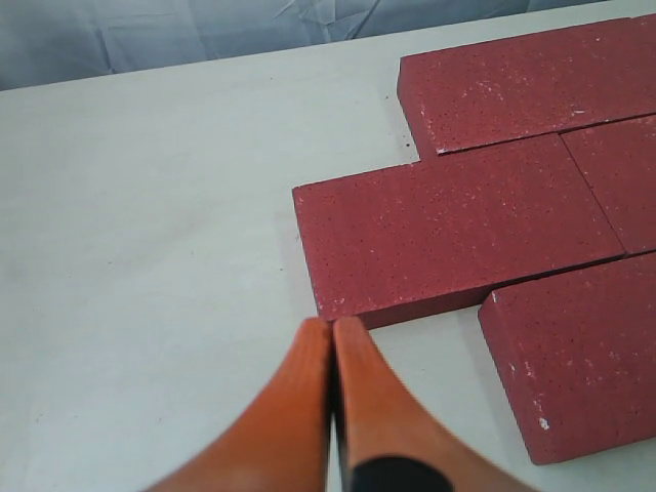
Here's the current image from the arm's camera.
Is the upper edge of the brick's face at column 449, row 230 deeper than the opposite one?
yes

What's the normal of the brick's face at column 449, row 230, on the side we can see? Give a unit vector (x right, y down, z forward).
(-0.03, -0.44, -0.90)

